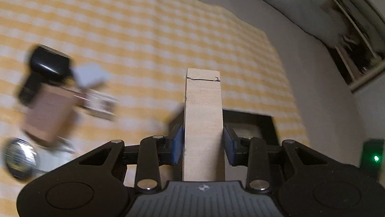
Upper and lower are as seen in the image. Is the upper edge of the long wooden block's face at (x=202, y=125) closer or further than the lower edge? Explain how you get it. Normal (right, down, forward): x=0.10, y=-0.39, z=-0.92
Result: further
